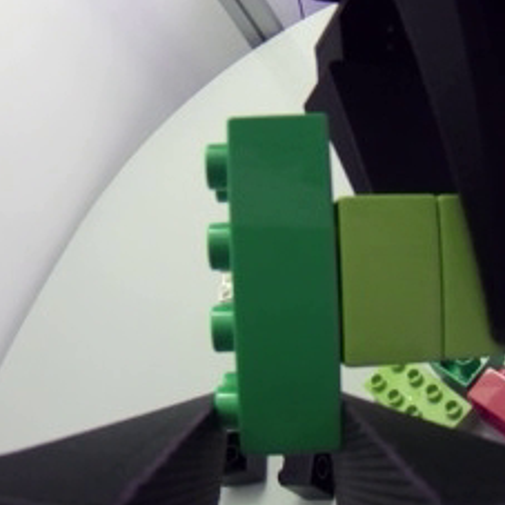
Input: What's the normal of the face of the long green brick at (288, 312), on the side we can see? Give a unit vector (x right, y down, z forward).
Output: x=-0.12, y=0.04, z=-0.99
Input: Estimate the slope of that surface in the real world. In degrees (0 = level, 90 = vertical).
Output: 53°
